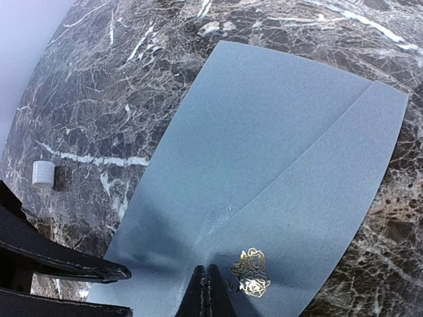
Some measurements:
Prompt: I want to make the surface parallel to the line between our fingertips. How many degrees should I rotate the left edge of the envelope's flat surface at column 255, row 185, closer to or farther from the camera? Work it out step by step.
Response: Normal (right, down, forward): (-0.46, -0.24, -0.85)
Line between the fingertips: (1.00, -0.01, 0.02)
Result: turn it 28° closer to the camera

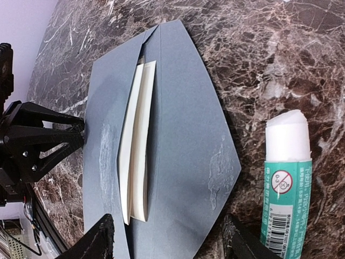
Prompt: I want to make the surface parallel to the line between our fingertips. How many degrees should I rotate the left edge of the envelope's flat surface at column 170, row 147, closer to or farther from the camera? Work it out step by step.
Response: Normal (right, down, forward): (-0.54, -0.13, -0.83)
Line between the fingertips: (1.00, -0.01, 0.02)
Result: turn it 34° closer to the camera

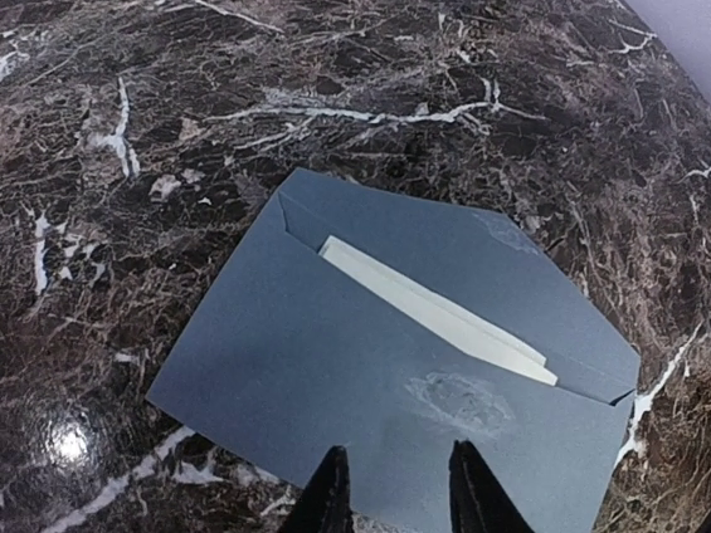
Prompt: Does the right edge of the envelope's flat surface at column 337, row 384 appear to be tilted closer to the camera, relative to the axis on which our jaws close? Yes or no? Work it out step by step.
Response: Normal (right, down, forward): (0.13, -0.30, -0.95)
Line between the fingertips: (0.99, -0.02, -0.10)
Result: no

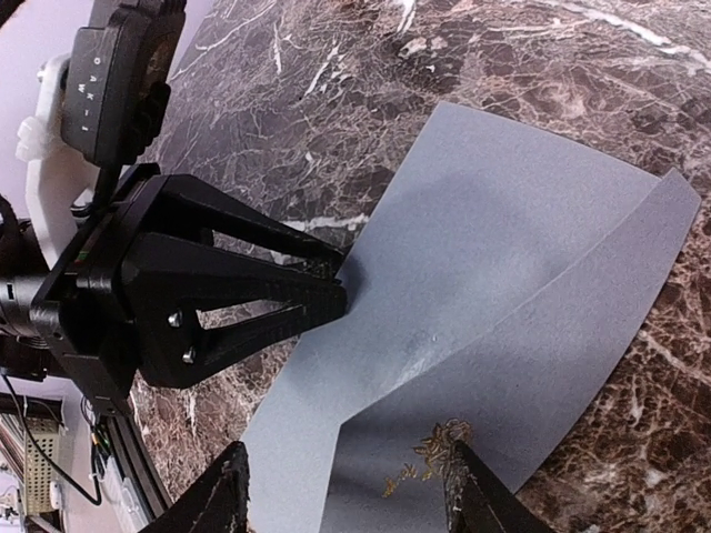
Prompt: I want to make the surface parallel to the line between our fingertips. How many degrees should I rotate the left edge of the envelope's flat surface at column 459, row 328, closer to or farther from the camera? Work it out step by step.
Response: Normal (right, down, forward): (-0.63, -0.25, -0.73)
Line between the fingertips: (1.00, -0.01, 0.02)
Result: turn it 40° closer to the camera

